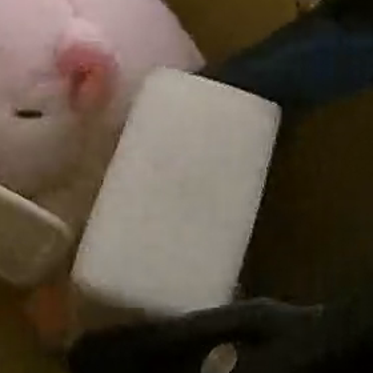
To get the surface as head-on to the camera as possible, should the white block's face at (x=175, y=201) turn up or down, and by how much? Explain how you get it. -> Normal (right, down, forward): x=0.16, y=-0.45, z=-0.88
Result: turn it 26° down
